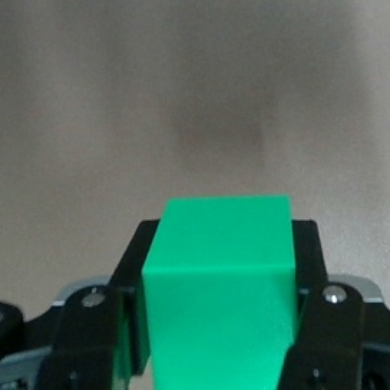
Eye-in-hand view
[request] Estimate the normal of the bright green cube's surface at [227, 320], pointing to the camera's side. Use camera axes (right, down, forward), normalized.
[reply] (-0.16, 0.35, -0.92)
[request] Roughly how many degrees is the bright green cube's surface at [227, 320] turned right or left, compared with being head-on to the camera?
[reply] 7° left
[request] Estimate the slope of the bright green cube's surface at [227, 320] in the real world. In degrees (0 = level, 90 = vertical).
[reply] 12°
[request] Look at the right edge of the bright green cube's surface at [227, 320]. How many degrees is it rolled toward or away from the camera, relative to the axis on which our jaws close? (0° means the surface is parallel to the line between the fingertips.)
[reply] 3° toward
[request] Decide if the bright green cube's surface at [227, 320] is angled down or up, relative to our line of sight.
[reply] Down
